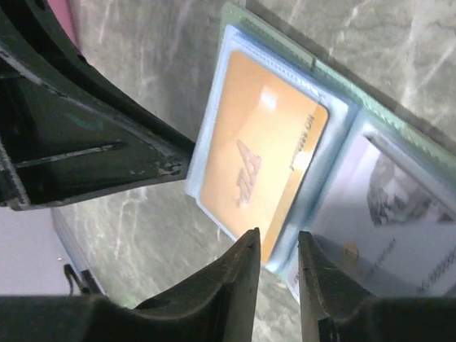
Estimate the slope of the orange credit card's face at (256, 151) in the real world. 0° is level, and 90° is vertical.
5 deg
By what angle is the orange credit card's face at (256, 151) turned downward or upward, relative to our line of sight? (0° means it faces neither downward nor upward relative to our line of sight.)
11 deg downward
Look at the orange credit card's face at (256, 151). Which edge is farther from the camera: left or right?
The left edge
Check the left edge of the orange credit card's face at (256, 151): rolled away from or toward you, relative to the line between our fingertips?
Away from me
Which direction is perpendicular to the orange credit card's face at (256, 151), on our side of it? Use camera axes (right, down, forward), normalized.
[-0.78, 0.18, -0.61]
